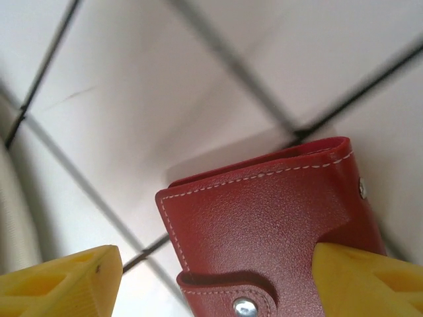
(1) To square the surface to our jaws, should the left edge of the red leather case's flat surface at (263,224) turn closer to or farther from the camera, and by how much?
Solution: Turn it closer to the camera by 19°.
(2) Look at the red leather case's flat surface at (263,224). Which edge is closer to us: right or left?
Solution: Right.
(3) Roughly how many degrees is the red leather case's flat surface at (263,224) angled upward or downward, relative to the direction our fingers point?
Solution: Up by 8°.
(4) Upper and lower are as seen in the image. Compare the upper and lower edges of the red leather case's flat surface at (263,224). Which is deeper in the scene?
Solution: Lower.
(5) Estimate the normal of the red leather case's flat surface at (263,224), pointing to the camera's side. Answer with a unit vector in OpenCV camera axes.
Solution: [-0.33, 0.29, -0.90]
